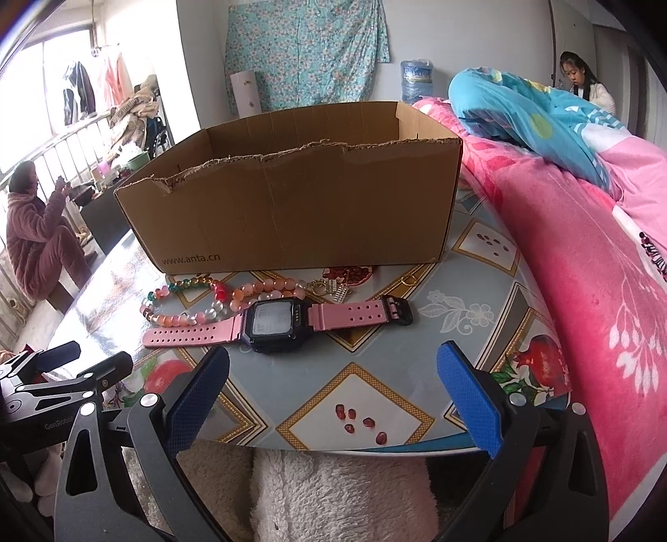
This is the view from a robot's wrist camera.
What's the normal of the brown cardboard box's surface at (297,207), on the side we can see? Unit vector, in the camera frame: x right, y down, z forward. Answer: [-0.03, 0.72, -0.69]
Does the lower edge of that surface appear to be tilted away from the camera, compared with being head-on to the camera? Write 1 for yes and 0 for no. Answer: 1
